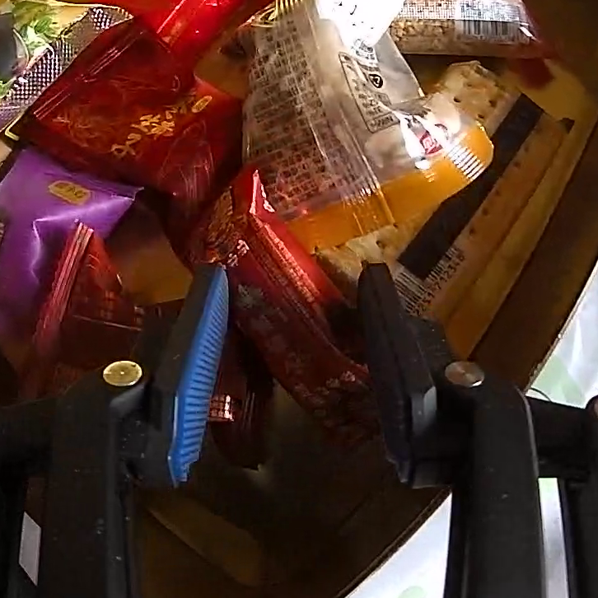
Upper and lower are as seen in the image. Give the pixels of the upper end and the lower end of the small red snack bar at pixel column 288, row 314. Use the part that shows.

column 219, row 182 and column 361, row 442

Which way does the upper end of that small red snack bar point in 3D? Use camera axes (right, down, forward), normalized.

[-0.47, -0.88, 0.04]

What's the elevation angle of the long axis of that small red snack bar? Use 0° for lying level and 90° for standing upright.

6 degrees

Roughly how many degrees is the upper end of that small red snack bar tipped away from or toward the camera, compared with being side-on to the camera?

1 degree away from the camera

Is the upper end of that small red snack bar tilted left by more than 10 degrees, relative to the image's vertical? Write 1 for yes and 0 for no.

1

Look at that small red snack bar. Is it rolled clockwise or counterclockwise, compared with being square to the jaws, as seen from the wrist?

Counterclockwise

